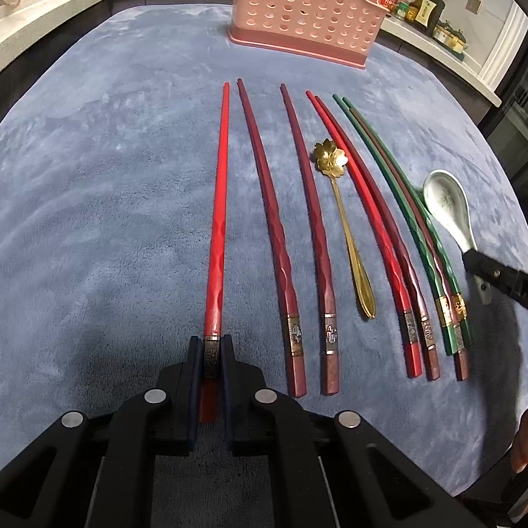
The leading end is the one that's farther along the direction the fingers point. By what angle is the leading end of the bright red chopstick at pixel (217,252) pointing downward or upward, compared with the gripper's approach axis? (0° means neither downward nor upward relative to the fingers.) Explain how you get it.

Ends: upper (226,82); lower (206,422)
Axis, lower to upper (right, down, forward): (-0.01, -0.92, 0.38)
Fingers: (-0.20, -0.23, 0.95)
Result: upward by 54 degrees

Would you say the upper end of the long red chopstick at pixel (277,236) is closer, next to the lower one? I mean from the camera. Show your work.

Ends: upper (238,79); lower (298,397)
Axis, lower to upper (right, down, forward): (-0.13, -0.93, 0.36)
Result: nope

